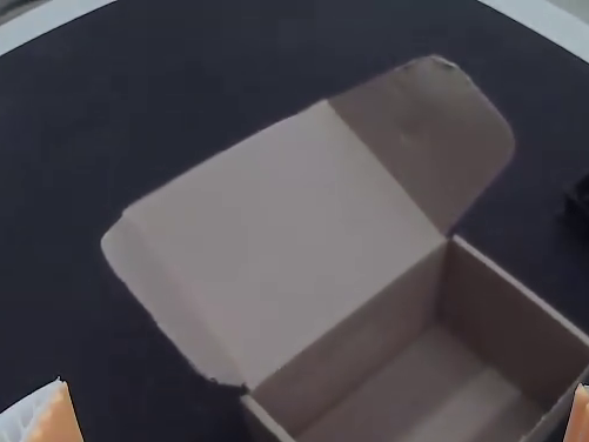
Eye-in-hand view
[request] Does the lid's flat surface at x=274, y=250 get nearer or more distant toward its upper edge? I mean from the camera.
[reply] More distant
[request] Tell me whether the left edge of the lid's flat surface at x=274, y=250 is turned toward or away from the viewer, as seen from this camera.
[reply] Toward
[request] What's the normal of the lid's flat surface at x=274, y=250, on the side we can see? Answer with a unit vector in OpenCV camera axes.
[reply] x=0.20, y=-0.39, z=-0.90
